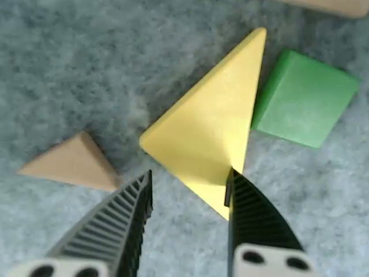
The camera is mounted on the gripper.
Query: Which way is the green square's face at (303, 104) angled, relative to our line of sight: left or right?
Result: right
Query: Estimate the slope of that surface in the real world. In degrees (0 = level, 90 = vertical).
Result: 4°
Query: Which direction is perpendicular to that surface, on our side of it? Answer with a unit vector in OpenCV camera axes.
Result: (0.10, 0.39, -0.92)
